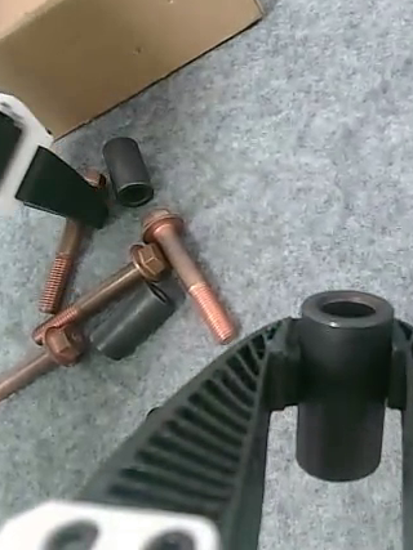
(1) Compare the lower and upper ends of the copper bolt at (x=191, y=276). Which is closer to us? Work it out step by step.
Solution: Ends: lower (x=229, y=339); upper (x=152, y=211)
Axis, upper to lower (right, down, forward): (0.44, 0.74, -0.50)
Result: the lower end
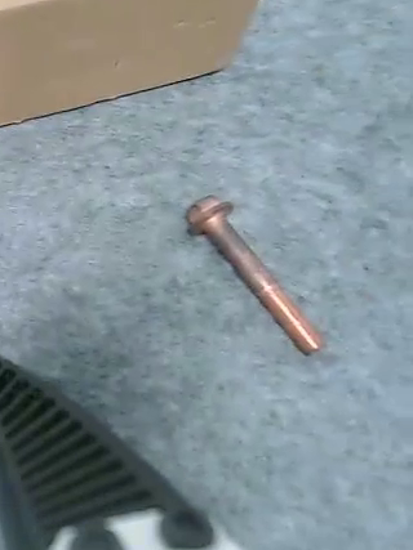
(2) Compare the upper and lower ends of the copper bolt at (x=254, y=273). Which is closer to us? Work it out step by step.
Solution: Ends: lower (x=317, y=350); upper (x=196, y=201)
Axis, upper to lower (right, down, forward): (0.56, 0.79, -0.23)
Result: the lower end
